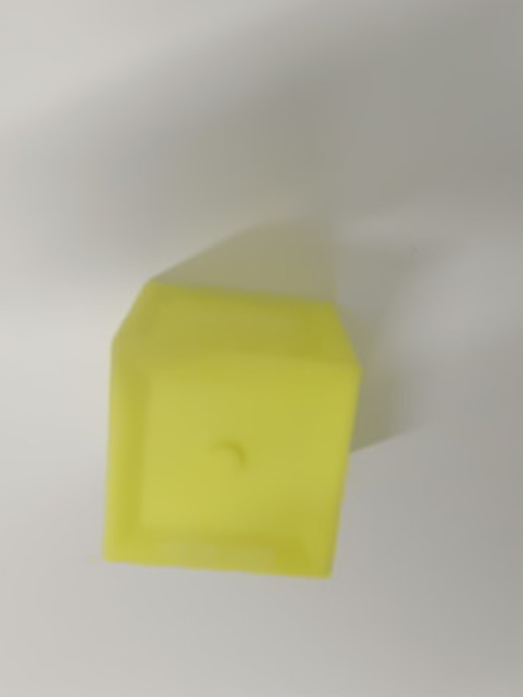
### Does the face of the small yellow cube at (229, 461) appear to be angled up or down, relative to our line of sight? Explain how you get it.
Normal (right, down, forward): x=0.01, y=0.26, z=-0.97
Result: down

